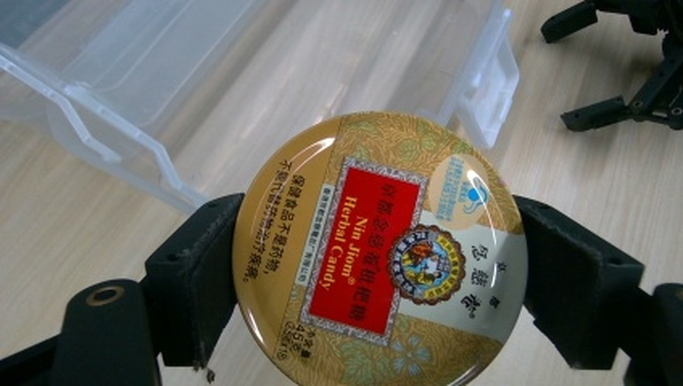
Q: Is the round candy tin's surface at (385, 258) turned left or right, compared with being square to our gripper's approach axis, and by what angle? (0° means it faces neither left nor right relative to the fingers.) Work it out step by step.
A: Normal (right, down, forward): (-0.03, -0.10, -0.99)
Fingers: (0.00, -0.30, 0.95)
Result: Left by 2 degrees.
